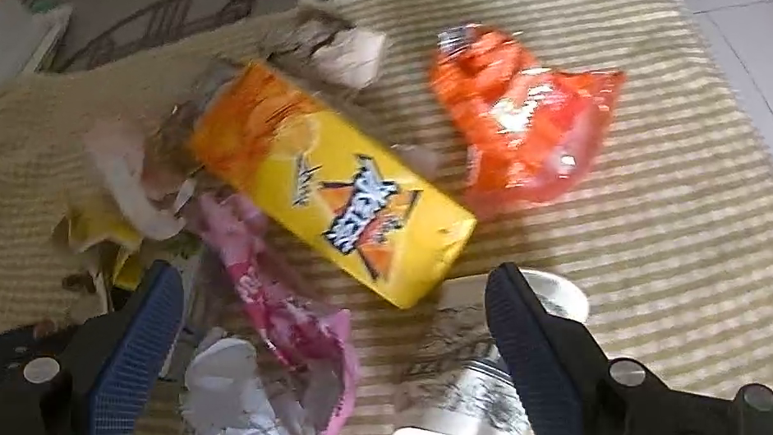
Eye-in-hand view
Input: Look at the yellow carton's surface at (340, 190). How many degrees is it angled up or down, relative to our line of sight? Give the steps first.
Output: Normal (right, down, forward): x=-0.01, y=0.07, z=-1.00
Result: Down by 1 degree
